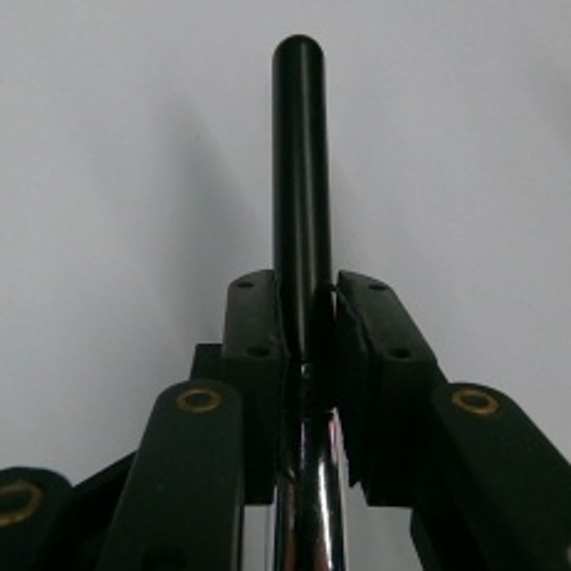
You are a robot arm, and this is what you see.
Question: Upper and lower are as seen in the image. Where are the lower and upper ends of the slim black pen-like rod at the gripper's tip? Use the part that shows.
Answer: (306, 362) and (294, 36)

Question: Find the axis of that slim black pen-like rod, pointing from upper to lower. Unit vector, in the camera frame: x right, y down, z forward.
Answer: x=0.03, y=0.99, z=-0.13

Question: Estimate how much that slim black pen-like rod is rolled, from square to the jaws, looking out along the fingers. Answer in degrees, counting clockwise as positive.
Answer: -2

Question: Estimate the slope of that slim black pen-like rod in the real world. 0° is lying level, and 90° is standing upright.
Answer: 11 degrees.

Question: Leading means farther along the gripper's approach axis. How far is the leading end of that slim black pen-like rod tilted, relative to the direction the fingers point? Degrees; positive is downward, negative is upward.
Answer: -65

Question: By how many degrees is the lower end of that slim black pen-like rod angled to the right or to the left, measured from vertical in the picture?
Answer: Right by 2 degrees.

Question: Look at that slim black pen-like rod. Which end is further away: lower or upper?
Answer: Upper.

